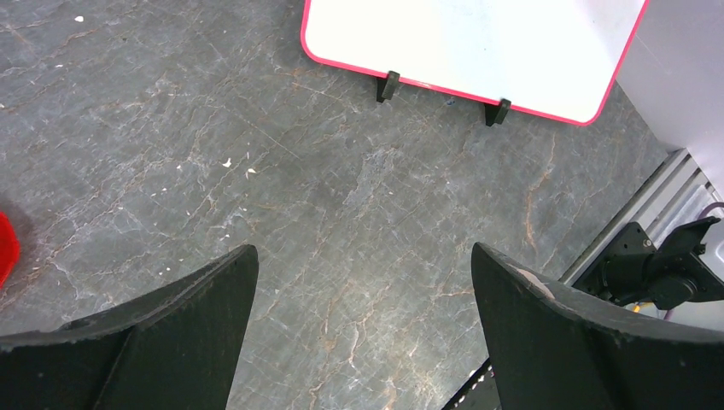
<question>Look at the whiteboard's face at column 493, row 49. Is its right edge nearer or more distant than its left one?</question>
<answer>More distant.</answer>
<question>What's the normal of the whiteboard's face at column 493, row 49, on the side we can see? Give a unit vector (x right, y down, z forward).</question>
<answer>(0.23, 0.45, -0.87)</answer>
